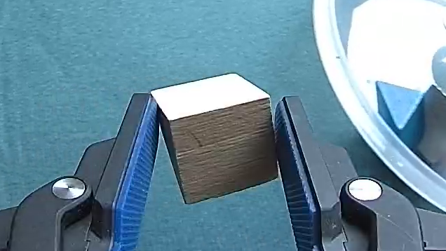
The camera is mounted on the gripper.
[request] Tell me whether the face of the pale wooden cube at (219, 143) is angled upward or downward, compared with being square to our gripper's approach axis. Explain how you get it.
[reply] Normal (right, down, forward): x=0.27, y=0.30, z=-0.92
Fingers: x=-0.03, y=-0.54, z=0.84
Result: up
